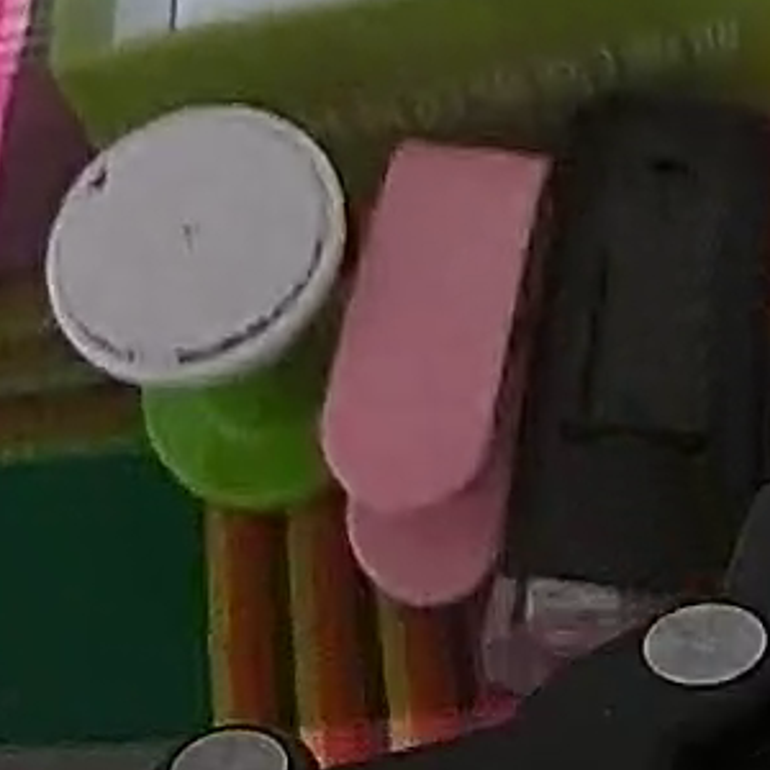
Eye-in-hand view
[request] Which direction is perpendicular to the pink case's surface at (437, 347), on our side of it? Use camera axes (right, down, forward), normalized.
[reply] [-0.18, -0.50, -0.84]
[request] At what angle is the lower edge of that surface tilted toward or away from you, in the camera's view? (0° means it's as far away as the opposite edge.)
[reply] Toward by 32°.
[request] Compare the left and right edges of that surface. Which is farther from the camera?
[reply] Left.
